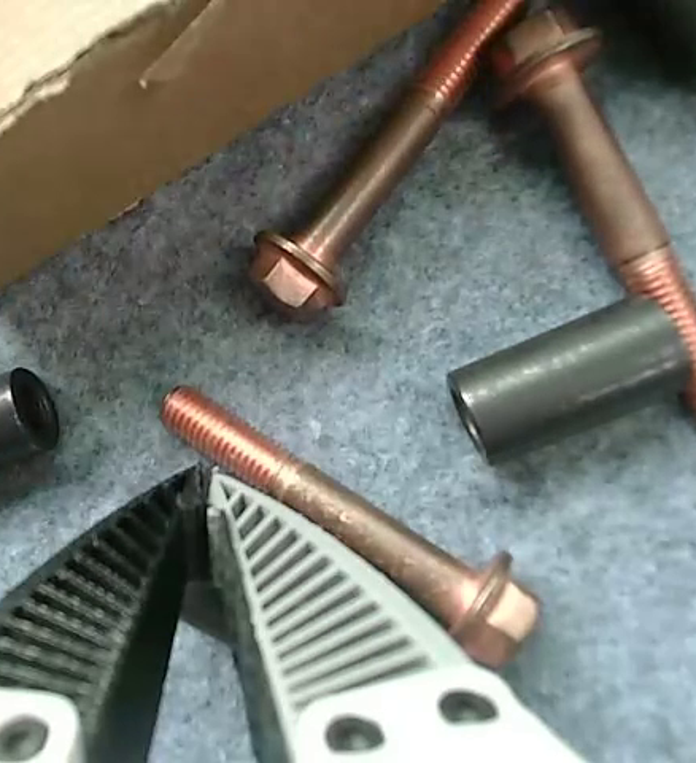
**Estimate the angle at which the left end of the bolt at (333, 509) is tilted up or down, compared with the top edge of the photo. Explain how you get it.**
Ends: left (164, 397); right (527, 637)
Result: 34° up.

